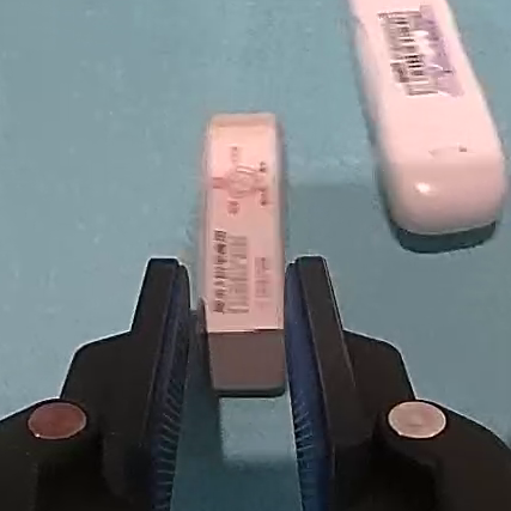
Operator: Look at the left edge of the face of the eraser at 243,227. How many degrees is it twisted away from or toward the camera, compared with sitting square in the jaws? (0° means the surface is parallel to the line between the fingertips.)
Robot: away from the camera by 6°
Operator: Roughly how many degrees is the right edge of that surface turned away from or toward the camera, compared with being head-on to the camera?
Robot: toward the camera by 6°
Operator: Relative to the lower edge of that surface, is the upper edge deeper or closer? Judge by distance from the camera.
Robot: deeper
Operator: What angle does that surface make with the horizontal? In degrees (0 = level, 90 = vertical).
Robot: 7°
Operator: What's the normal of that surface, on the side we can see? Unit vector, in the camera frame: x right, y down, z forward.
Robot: [-0.08, -0.52, -0.85]
